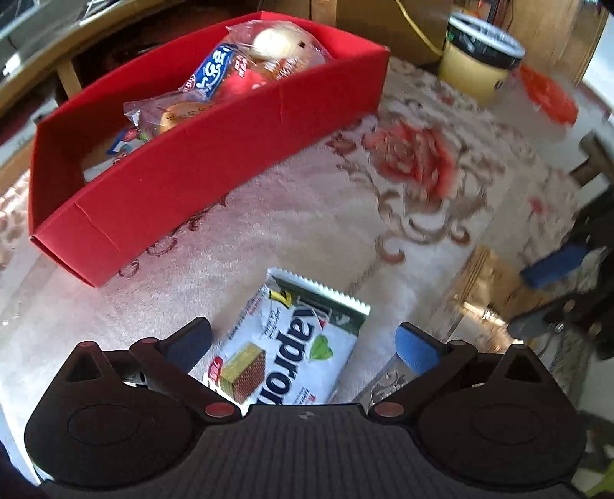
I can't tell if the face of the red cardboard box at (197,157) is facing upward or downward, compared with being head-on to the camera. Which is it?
down
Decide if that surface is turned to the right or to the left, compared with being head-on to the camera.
right
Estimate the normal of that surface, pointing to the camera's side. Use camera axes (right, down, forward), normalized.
[0.65, 0.66, -0.37]
